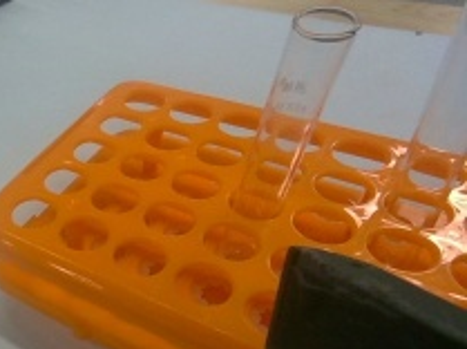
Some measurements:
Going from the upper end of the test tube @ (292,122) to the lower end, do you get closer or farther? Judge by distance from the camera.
Farther
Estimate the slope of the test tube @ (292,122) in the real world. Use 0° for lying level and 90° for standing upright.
78°
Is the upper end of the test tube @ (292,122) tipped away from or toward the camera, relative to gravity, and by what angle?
Toward by 12°
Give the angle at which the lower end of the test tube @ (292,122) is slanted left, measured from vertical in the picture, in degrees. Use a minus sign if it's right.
18
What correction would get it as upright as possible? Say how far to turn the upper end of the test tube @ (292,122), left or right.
Turn it right by 1°
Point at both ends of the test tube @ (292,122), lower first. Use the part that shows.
(260,220) and (330,8)
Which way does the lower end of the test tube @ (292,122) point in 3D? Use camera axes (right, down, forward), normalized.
(-0.11, 0.64, 0.76)
